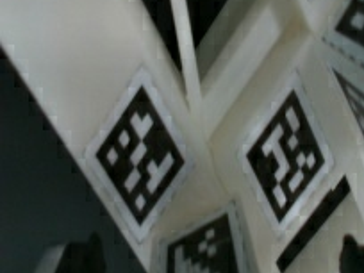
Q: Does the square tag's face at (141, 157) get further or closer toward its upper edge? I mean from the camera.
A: closer
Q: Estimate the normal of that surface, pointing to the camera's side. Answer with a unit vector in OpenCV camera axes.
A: (0.00, 0.31, -0.95)
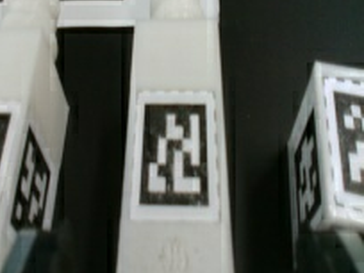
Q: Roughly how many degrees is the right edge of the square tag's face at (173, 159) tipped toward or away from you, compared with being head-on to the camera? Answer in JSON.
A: {"direction": "toward", "degrees": 2}
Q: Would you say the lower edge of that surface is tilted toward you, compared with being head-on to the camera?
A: yep
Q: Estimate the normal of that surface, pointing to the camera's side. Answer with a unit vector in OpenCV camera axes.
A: (-0.01, -0.52, -0.85)
